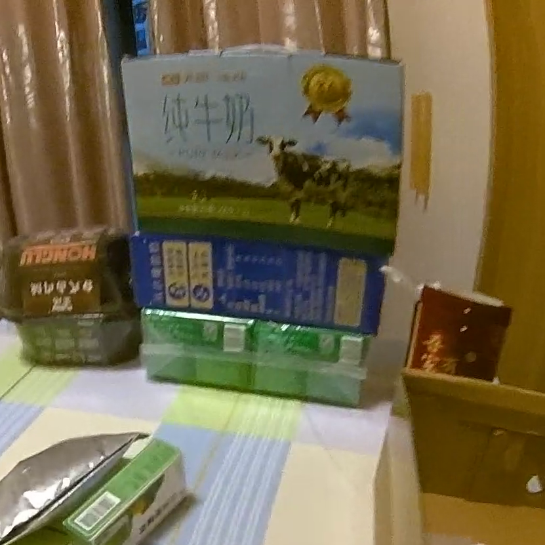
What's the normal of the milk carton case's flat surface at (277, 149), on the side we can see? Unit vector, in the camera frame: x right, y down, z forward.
[-0.15, 0.33, -0.93]
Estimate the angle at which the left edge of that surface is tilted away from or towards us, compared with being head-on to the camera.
away by 7 degrees
